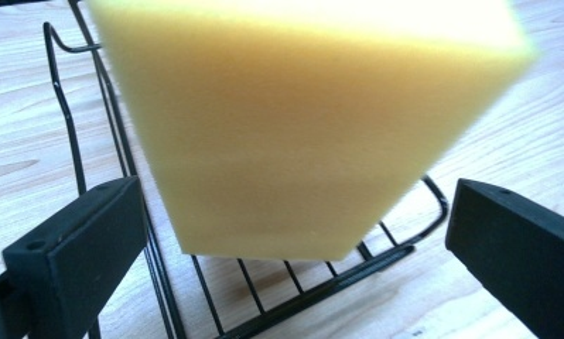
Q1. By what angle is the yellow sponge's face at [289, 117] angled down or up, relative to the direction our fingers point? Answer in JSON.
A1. {"direction": "down", "degrees": 37}

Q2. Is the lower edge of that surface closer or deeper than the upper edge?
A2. Deeper.

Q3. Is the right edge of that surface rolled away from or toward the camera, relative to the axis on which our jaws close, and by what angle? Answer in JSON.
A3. {"direction": "toward", "degrees": 1}

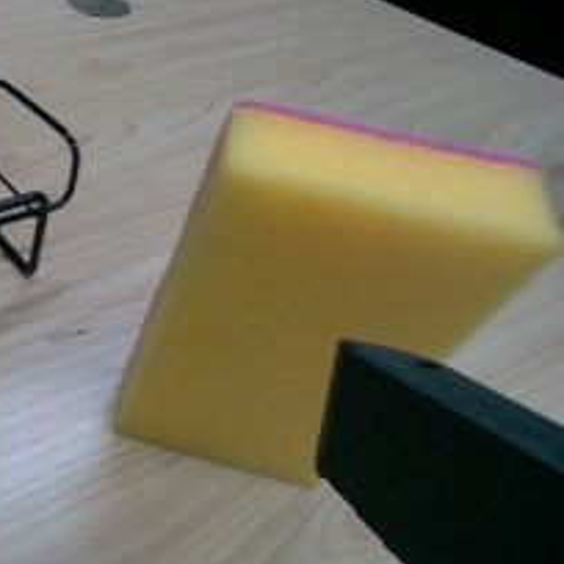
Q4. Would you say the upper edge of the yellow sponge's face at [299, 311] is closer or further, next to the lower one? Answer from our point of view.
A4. Closer.

